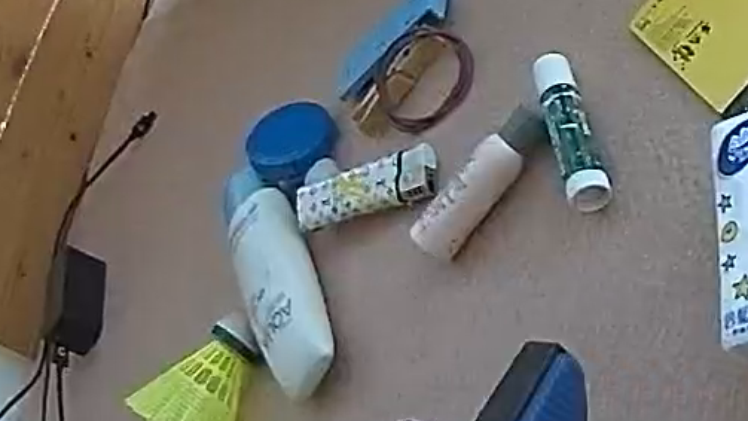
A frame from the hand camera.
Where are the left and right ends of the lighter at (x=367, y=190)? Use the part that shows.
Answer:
(x=294, y=212) and (x=441, y=168)
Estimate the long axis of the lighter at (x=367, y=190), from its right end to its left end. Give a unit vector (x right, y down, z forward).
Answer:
[-0.76, 0.21, 0.62]
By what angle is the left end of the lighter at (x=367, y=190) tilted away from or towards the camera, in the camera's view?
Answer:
Away from the camera by 39 degrees.
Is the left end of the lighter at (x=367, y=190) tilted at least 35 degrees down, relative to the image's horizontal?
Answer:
No.
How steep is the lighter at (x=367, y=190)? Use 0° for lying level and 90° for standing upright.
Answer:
9 degrees.
